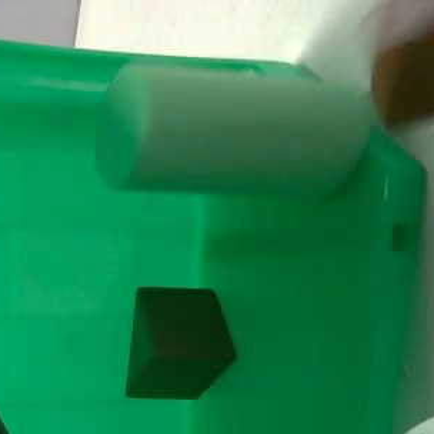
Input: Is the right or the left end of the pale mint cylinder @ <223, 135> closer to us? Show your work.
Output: Ends: left <99, 133>; right <369, 137>
Axis, right to left (right, down, forward): (-0.91, -0.05, -0.42)
Result: left
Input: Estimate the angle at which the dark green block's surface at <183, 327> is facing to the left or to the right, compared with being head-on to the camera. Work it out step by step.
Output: Normal (right, down, forward): (0.29, -0.68, -0.67)
Result: 19° right
